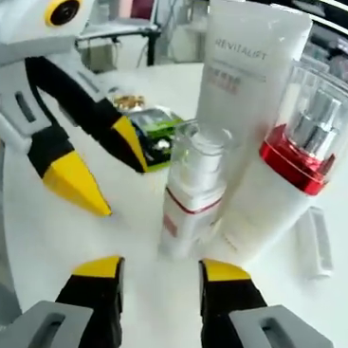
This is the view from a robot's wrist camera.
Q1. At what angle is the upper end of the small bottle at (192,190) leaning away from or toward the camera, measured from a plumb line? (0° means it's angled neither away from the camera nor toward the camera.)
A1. 8° away.

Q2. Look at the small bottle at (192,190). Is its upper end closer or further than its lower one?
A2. Closer.

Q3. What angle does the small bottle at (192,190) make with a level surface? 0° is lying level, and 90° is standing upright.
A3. 81°.

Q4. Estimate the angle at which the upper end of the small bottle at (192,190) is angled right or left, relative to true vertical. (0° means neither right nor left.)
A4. 2° left.

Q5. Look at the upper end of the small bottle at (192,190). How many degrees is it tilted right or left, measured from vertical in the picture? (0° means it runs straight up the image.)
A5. 13° right.

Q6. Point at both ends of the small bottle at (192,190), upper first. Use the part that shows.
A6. (206,122) and (176,258)

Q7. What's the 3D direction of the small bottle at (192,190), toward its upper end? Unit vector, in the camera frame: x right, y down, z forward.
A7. x=0.11, y=-0.80, z=-0.59

